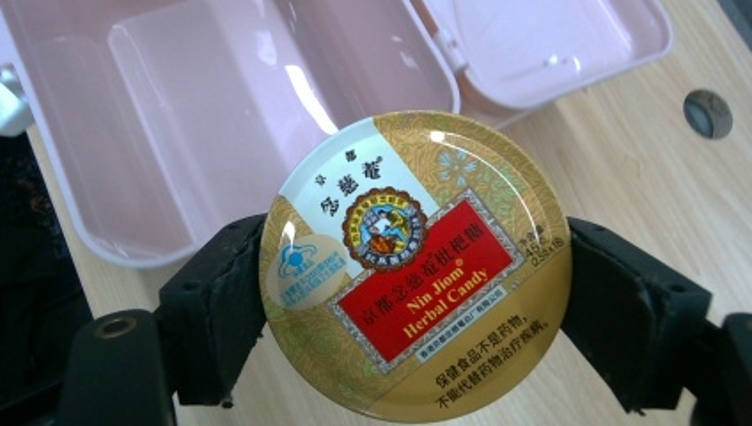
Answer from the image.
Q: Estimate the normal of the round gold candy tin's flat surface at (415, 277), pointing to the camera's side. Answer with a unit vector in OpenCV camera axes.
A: x=0.03, y=0.00, z=-1.00
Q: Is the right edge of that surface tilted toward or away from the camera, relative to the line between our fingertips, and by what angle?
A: away from the camera by 1 degree
